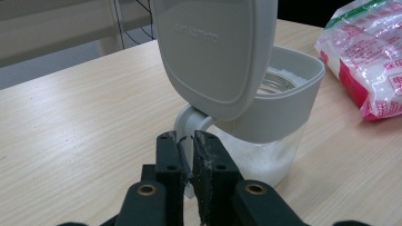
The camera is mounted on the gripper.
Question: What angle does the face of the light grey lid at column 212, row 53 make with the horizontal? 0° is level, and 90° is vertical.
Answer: 88 deg

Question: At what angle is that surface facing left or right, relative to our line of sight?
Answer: 48 deg left

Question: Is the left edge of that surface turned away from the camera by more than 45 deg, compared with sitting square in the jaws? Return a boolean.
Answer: true

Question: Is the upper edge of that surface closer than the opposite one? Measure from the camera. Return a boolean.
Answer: true

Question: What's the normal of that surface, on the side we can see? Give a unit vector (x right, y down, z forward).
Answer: [-0.74, 0.41, -0.53]

